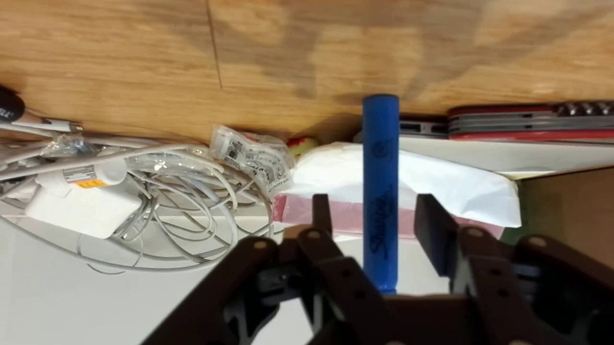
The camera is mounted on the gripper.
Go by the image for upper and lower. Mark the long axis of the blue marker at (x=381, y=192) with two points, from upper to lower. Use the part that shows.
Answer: (x=380, y=94) and (x=383, y=293)
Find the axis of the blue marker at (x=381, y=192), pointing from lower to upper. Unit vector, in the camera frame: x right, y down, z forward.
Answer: (0.00, -1.00, 0.08)
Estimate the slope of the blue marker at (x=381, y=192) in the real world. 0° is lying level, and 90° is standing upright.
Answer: 86°
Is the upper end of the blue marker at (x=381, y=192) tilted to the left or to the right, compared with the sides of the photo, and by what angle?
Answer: Left by 1°
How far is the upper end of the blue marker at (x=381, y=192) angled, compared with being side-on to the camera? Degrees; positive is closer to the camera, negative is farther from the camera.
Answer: -1
